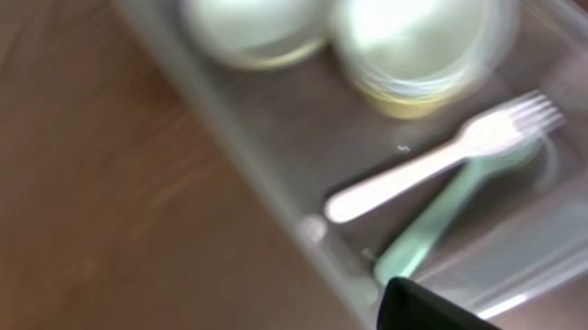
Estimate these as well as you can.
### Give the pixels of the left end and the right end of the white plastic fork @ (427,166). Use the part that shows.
(326,217) and (553,103)

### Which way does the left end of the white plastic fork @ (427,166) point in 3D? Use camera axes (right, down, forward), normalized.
(-0.86, 0.50, 0.09)

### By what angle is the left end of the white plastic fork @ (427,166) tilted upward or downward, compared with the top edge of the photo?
27 deg downward

